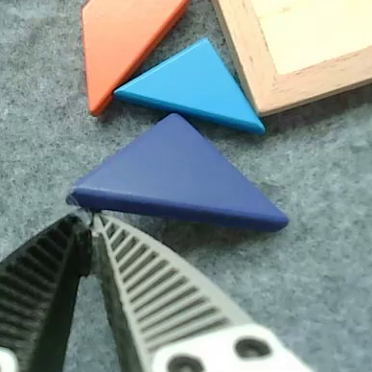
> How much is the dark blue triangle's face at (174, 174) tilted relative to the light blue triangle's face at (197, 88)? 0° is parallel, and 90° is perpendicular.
23 deg
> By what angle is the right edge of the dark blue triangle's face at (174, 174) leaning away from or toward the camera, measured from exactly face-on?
15 deg away
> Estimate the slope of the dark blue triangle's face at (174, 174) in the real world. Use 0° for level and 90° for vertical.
27 deg
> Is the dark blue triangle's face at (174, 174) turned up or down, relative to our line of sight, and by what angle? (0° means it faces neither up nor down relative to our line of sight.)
28 deg up
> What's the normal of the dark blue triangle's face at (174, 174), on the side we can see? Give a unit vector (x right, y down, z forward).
(0.26, -0.43, -0.86)
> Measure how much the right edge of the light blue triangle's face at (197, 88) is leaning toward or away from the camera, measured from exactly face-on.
6 deg away
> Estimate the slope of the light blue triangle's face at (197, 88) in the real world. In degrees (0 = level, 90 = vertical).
5 deg
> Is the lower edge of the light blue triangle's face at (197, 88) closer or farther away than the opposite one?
closer
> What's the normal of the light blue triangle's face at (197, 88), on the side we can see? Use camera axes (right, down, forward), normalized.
(0.08, -0.11, -0.99)
